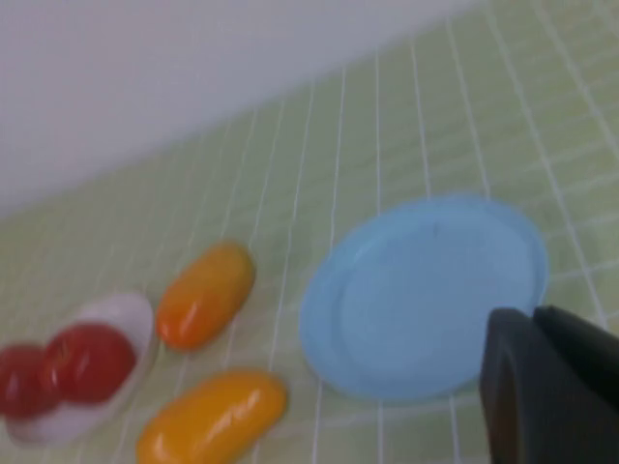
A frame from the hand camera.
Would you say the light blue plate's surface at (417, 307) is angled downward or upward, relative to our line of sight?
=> up
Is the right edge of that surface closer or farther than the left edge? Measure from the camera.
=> closer
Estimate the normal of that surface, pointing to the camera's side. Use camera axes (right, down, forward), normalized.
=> [-0.50, -0.70, -0.51]
